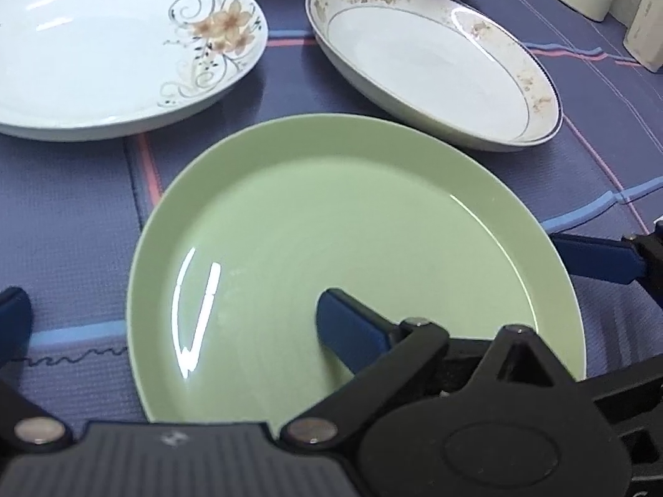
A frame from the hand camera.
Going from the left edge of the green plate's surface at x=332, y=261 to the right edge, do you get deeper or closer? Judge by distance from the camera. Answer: deeper
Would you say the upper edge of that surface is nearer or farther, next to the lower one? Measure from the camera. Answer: farther
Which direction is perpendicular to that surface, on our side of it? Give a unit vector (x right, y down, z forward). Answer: (0.31, -0.52, -0.79)
